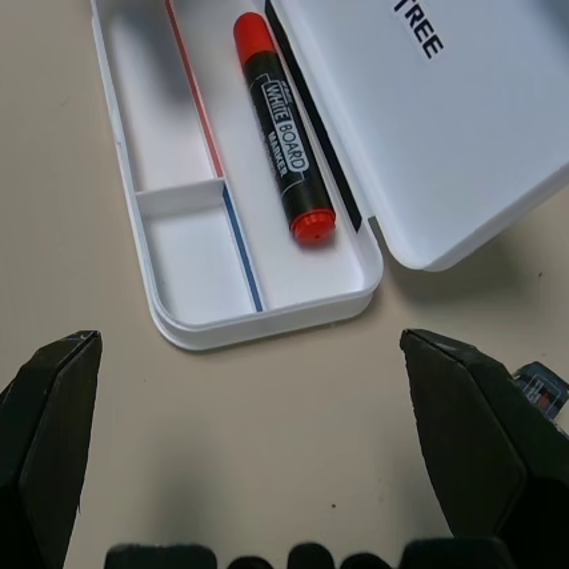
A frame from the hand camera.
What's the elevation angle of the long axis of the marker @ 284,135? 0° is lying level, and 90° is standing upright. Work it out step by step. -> Ends: lower 323,242; upper 241,16
Axis, upper to lower (right, down, forward): [0.27, 0.86, -0.43]
Up: [0.14, -0.45, -0.88]
Result: 2 deg
